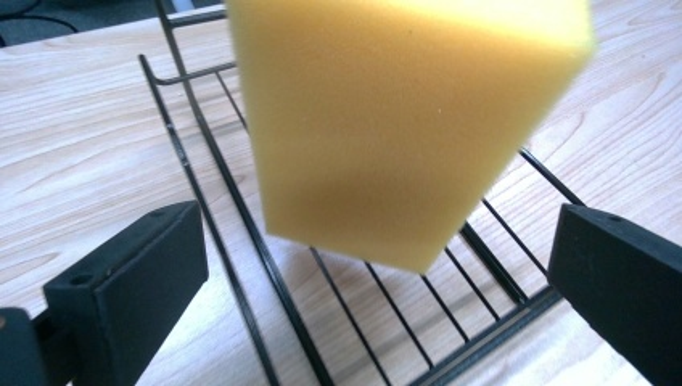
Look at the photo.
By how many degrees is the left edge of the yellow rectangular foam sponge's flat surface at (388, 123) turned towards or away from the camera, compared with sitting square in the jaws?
14° away
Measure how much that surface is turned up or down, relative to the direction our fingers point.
36° down
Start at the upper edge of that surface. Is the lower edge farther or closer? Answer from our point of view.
Farther
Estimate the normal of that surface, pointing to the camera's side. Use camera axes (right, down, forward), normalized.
[-0.24, 0.78, -0.58]
